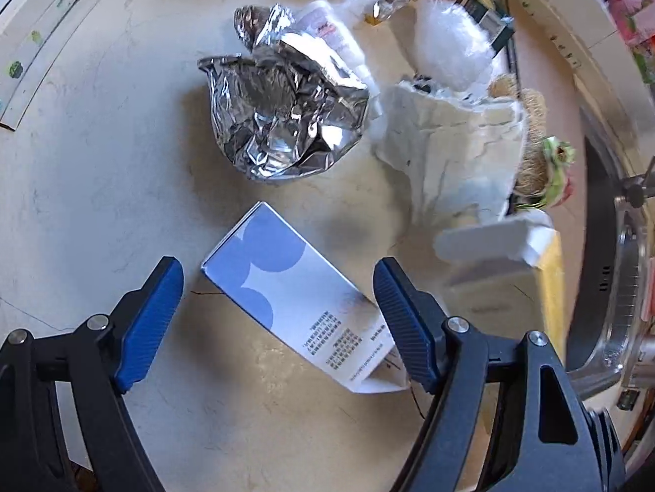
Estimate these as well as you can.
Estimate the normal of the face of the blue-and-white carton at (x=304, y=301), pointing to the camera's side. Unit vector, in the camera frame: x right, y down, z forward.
[0.32, 0.03, -0.95]
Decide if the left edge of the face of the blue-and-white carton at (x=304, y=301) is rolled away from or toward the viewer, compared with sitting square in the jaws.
toward the viewer
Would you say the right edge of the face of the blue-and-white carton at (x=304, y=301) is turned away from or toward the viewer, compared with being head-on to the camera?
away from the viewer
